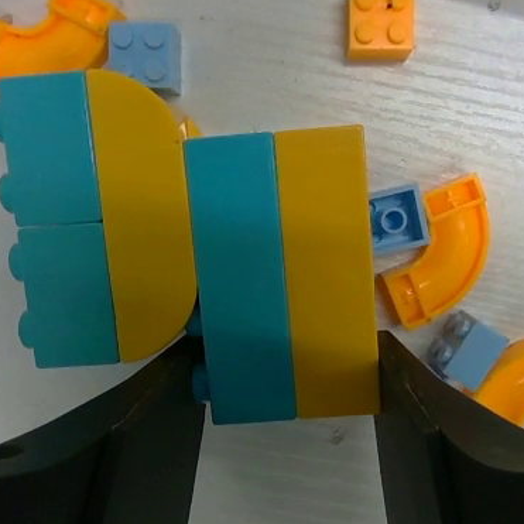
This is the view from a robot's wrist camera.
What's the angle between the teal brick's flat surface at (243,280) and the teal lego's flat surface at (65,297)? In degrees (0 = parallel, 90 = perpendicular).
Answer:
1 degree
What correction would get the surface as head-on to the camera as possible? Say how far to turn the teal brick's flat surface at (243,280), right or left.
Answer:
turn it right by 7 degrees
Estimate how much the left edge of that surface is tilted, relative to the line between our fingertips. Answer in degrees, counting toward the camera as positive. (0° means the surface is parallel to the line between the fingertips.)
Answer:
0
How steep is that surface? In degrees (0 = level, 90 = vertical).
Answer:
0 degrees
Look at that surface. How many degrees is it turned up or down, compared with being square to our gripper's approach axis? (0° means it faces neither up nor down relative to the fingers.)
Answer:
up by 43 degrees
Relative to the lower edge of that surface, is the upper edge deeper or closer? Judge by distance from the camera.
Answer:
closer
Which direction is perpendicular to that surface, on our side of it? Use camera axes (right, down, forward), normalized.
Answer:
[-0.09, 0.11, -0.99]
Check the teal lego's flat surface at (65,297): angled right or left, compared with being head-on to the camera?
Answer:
left
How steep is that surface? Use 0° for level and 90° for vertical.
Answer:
1 degree
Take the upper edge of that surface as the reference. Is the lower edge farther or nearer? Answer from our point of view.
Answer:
farther
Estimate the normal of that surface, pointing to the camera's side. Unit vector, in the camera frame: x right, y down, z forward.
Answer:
[-0.11, 0.12, -0.99]
